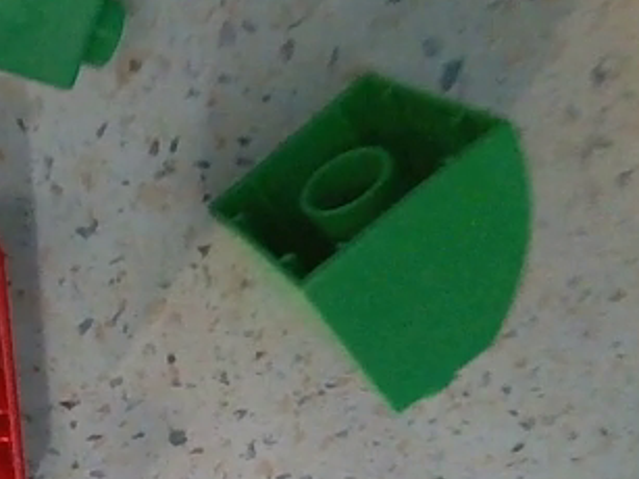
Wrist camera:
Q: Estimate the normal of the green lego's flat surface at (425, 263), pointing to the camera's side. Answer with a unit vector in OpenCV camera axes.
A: (0.46, 0.36, -0.81)
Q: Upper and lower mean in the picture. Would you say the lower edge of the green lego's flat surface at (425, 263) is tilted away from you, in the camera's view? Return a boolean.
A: true
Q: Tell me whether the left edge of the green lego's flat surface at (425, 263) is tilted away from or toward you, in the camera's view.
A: toward me
